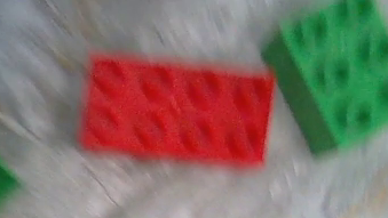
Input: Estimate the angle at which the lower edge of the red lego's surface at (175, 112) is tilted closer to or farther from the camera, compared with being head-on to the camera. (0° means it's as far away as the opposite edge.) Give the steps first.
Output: Normal (right, down, forward): x=0.22, y=-0.22, z=-0.95
Result: closer by 13 deg
